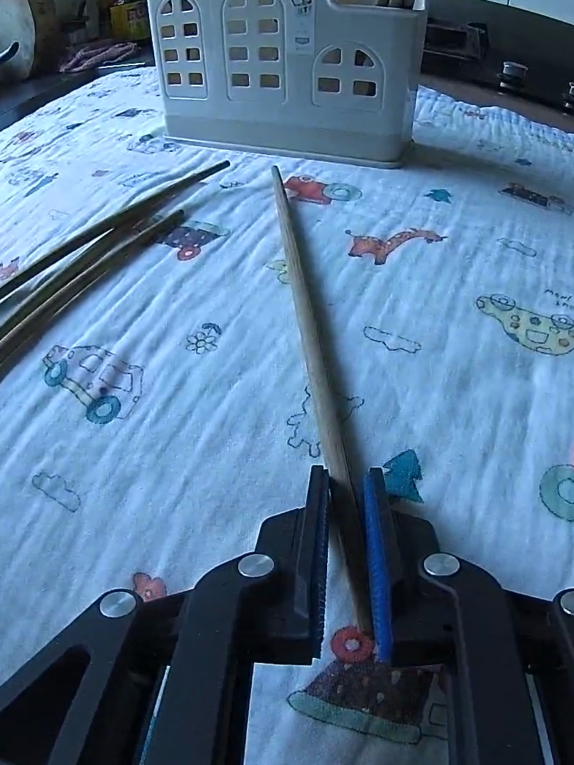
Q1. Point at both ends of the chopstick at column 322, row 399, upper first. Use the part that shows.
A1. column 275, row 166 and column 373, row 630

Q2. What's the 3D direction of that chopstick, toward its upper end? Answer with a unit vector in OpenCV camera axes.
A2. (-0.12, -0.80, 0.59)

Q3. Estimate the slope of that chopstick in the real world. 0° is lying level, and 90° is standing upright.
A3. 1°.

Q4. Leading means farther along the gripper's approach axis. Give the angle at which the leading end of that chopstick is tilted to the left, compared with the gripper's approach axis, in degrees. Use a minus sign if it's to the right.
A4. 14

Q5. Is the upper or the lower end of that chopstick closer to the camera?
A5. The lower end.

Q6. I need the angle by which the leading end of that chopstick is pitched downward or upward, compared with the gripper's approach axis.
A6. 38° upward.

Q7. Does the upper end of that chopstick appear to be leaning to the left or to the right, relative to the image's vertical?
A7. To the left.

